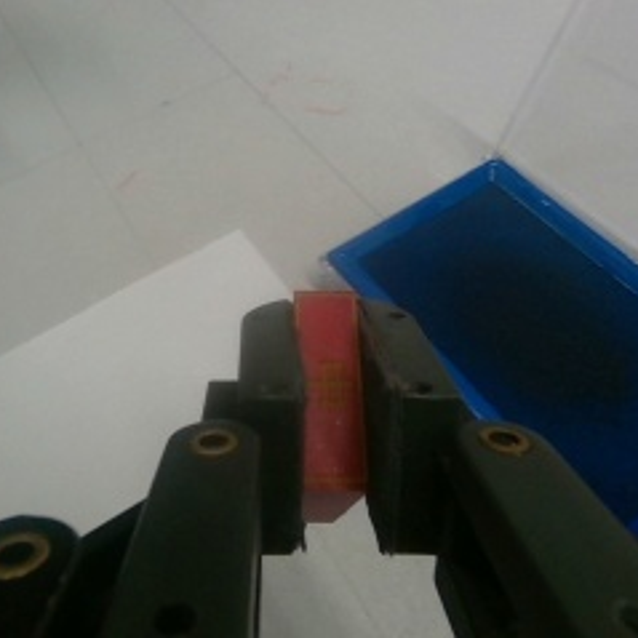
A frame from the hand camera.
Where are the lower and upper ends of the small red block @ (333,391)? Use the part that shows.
(338,495) and (327,290)
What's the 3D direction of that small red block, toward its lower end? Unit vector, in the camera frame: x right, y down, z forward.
x=0.04, y=0.85, z=-0.53
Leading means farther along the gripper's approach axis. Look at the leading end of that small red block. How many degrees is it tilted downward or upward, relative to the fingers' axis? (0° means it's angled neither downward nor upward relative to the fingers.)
40° upward
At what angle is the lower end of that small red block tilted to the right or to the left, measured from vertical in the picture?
3° to the right
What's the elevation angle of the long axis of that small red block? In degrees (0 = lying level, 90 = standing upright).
0°
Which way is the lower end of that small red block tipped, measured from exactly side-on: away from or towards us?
towards us
